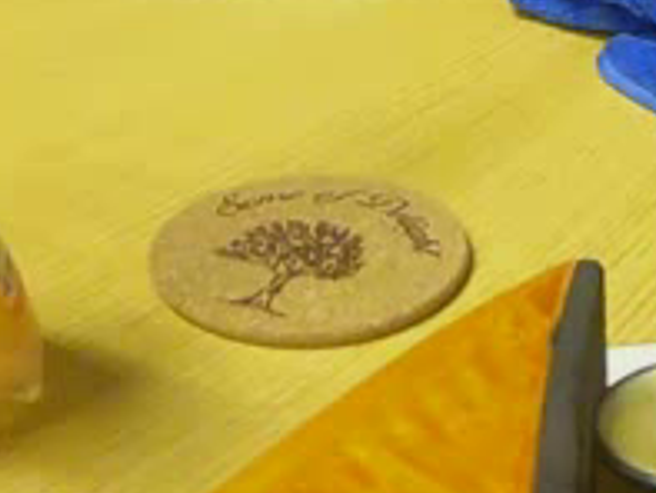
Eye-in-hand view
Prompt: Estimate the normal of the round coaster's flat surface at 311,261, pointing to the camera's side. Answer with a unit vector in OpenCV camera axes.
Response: (-0.11, -0.82, -0.56)

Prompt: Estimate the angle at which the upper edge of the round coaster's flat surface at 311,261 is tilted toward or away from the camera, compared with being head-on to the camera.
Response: 55° away from the camera

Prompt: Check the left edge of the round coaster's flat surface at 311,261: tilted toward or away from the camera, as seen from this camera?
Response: Away from the camera

